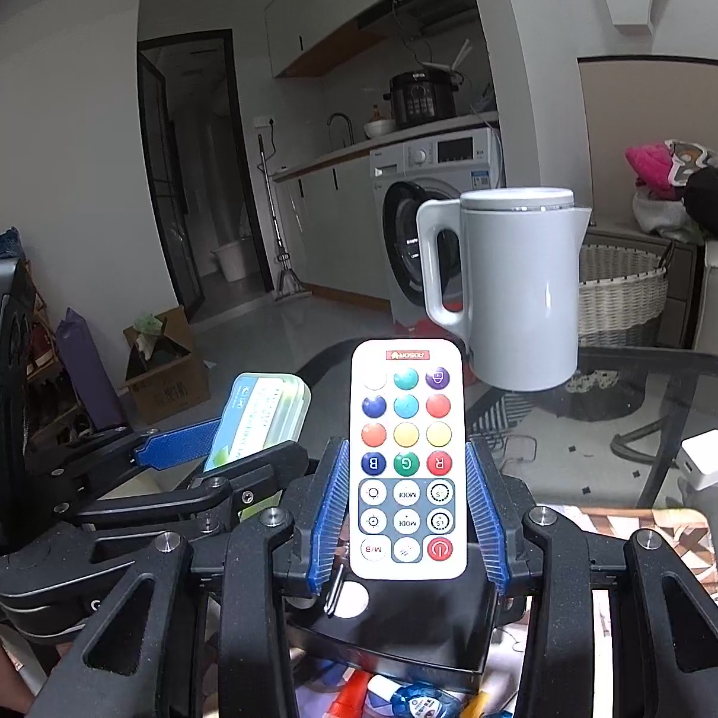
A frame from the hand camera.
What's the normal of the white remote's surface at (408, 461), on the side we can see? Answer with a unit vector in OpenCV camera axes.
[-0.11, -0.37, -0.92]
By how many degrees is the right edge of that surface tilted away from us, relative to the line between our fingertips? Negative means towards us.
1
